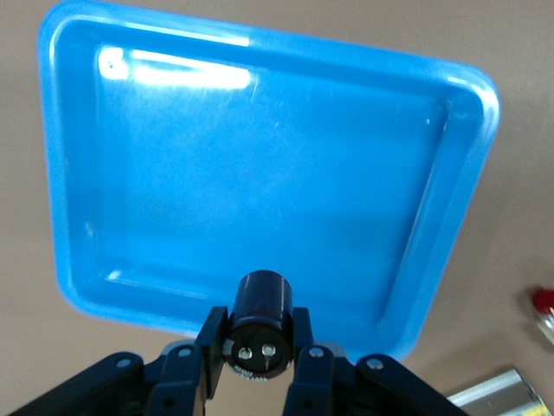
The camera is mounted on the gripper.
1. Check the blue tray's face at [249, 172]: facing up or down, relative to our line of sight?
Down.
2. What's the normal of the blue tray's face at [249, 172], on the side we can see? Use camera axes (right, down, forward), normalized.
x=-0.07, y=0.33, z=-0.94
